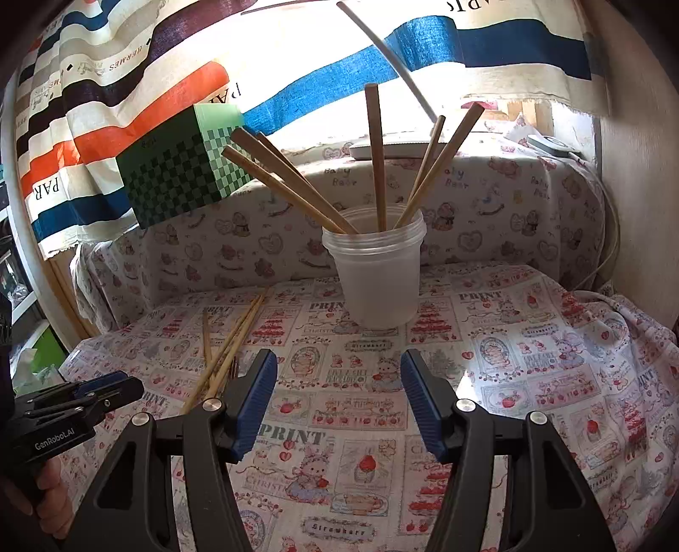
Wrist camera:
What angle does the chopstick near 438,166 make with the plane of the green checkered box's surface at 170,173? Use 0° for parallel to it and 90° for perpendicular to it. 21°
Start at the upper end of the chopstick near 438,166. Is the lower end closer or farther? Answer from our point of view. Farther
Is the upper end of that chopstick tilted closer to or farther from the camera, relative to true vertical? Closer
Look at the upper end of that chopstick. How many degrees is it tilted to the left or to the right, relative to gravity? 35° right
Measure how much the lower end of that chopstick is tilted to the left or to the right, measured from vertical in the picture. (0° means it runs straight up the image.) 34° left
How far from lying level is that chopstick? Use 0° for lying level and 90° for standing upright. 51°
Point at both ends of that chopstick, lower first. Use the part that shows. 396,229 and 480,104
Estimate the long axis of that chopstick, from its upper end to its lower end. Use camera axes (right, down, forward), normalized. [-0.28, 0.51, 0.81]
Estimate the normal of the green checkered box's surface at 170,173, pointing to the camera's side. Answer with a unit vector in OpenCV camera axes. [-0.09, 0.56, -0.82]
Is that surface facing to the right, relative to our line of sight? No
